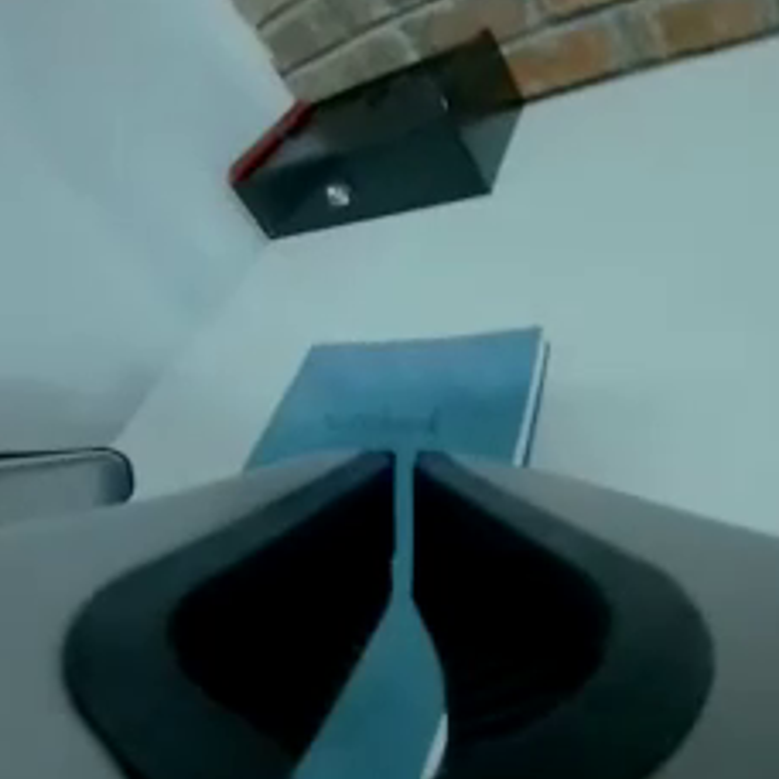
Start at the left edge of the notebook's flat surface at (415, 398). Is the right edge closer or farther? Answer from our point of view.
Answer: closer
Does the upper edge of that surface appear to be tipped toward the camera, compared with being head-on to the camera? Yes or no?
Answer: no
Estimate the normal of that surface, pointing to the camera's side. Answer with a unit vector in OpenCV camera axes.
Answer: x=-0.50, y=-0.58, z=-0.64
